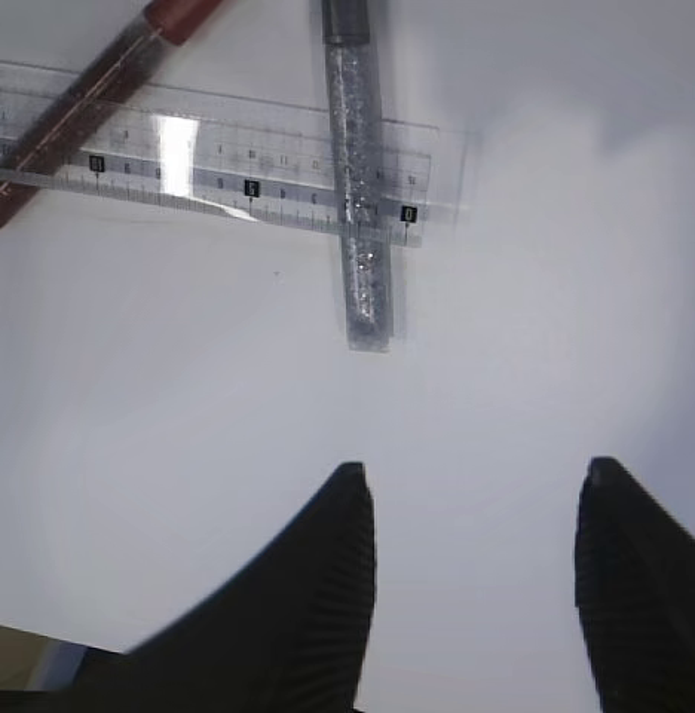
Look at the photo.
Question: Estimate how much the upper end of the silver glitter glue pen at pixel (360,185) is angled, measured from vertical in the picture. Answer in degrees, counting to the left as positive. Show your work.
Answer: Ends: upper (349,0); lower (369,352)
Result: 3

